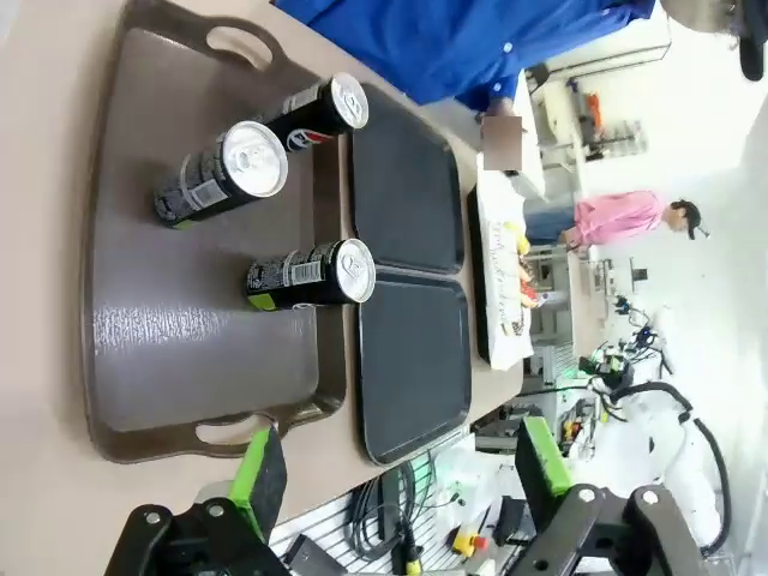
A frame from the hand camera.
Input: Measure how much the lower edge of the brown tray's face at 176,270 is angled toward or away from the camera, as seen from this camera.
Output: Toward the camera by 7 degrees
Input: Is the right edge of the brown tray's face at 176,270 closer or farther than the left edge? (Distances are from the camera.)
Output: Farther
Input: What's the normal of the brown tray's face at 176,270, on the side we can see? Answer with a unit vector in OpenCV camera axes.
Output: x=0.82, y=-0.08, z=-0.56
